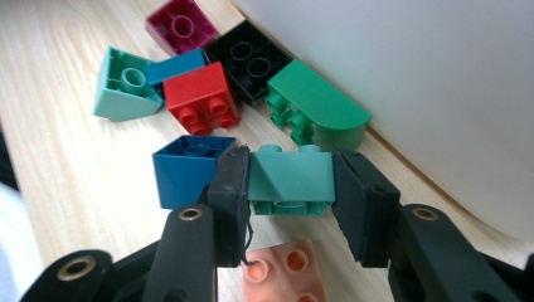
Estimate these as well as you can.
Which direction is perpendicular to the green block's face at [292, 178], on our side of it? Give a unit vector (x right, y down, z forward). x=0.03, y=-0.30, z=-0.95
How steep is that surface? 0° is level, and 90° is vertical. 10 degrees
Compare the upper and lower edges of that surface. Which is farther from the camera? upper
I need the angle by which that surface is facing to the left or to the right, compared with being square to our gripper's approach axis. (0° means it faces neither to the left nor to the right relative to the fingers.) right by 1 degree
